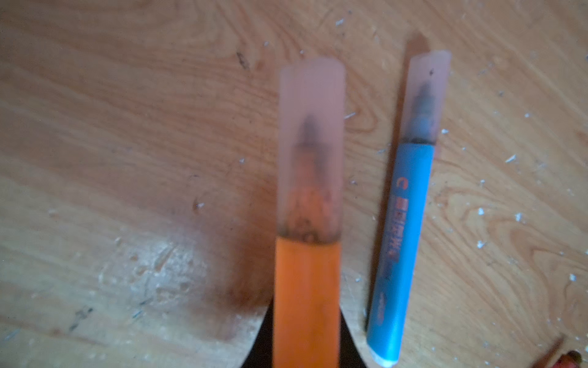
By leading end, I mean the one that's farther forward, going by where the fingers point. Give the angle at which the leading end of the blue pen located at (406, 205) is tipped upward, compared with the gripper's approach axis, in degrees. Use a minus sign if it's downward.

67

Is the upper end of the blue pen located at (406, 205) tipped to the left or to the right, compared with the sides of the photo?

to the right

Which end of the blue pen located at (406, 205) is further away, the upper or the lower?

the lower end

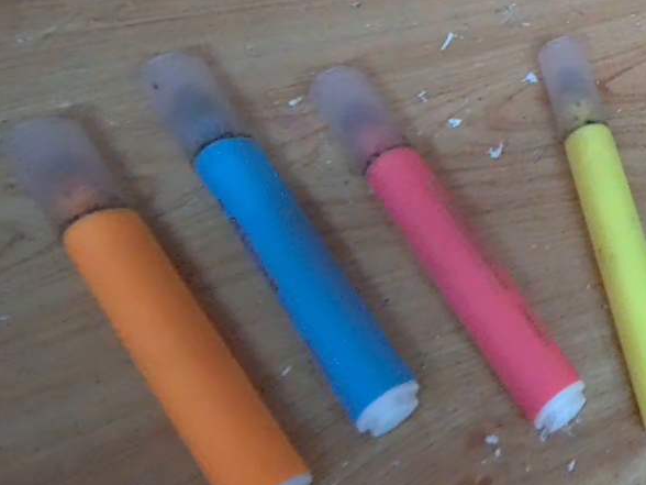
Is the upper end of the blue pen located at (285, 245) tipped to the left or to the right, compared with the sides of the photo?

to the left

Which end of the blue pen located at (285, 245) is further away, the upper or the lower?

the upper end

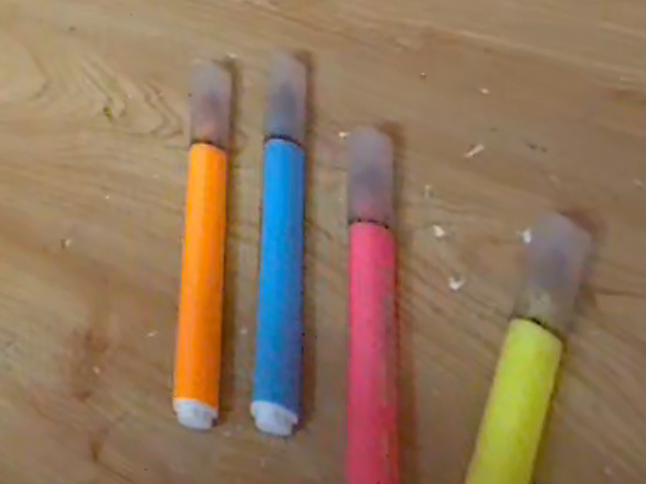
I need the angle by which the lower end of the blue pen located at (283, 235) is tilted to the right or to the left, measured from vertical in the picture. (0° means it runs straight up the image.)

2° to the left

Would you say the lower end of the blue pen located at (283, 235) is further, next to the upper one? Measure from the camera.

no

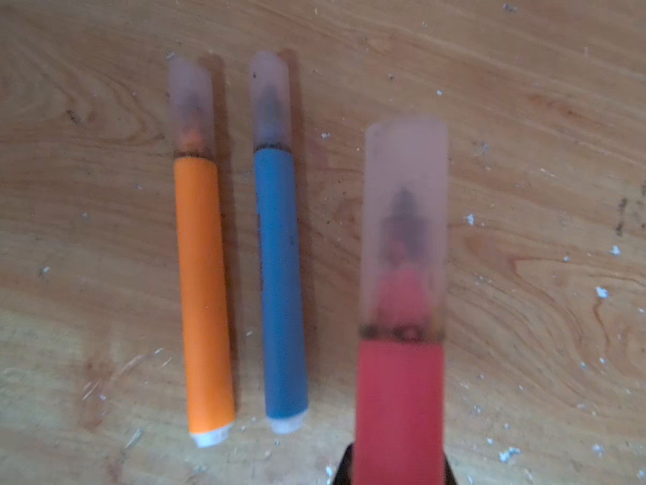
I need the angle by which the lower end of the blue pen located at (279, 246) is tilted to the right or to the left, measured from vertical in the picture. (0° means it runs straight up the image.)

4° to the right

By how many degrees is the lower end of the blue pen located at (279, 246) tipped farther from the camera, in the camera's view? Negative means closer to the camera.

-7

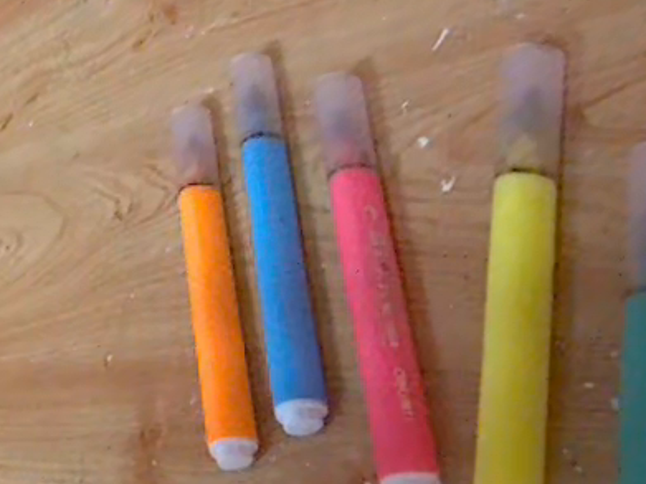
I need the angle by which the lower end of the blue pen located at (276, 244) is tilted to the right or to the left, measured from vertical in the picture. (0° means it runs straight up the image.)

8° to the right

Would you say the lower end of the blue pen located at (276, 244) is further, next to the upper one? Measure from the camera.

no

